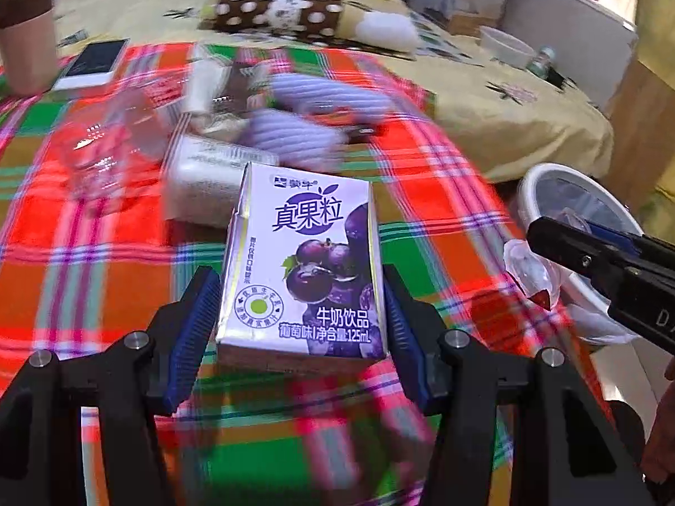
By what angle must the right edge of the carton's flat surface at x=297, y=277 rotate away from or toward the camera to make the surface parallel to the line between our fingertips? Turn it toward the camera by 7 degrees
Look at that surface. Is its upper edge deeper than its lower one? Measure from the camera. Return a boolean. True
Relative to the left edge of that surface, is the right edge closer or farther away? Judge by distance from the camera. Farther away
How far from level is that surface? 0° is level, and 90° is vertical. 5 degrees
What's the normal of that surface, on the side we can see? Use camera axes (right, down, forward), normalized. x=0.22, y=-0.51, z=-0.83
